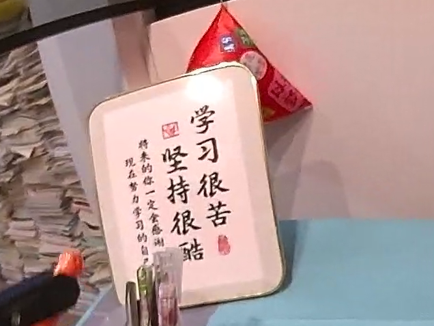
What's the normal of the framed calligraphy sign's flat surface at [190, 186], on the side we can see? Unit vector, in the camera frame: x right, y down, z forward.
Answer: (-0.24, -0.08, -0.97)
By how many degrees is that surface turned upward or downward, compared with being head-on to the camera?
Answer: 1 deg up
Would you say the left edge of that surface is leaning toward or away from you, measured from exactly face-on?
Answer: away
